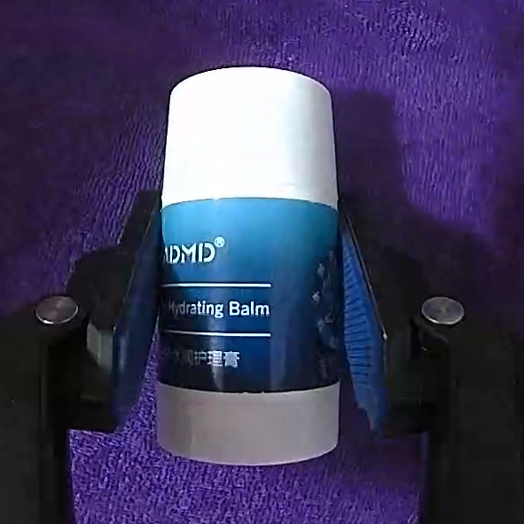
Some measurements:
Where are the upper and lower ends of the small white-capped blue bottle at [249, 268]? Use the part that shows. [258, 68] and [240, 464]
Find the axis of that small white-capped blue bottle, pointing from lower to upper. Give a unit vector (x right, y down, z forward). (0.04, -1.00, 0.08)
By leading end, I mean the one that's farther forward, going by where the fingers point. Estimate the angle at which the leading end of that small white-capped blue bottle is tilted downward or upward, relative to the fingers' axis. 50 deg up
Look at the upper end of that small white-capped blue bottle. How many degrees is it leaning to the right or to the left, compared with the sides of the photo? 3 deg right
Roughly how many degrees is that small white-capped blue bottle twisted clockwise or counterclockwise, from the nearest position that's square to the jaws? 3 deg CW
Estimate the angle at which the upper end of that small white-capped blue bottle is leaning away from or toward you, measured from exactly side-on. 5 deg away
